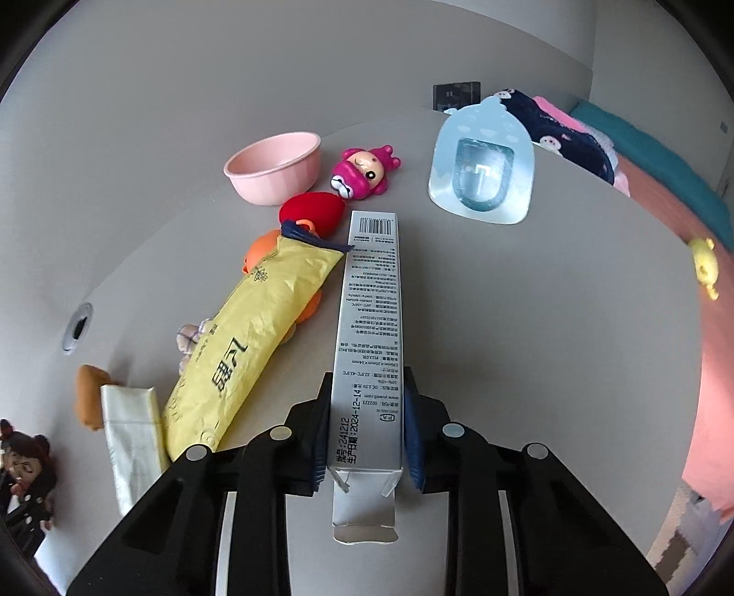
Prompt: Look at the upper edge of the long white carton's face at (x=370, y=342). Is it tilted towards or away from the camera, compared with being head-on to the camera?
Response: Away from the camera

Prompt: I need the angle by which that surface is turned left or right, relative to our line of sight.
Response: 1° right

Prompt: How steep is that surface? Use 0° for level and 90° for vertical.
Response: 5°

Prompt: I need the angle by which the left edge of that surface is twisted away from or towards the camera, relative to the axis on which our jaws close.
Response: 0°

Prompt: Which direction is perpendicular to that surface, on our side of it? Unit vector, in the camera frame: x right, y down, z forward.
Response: x=0.00, y=-0.61, z=-0.80

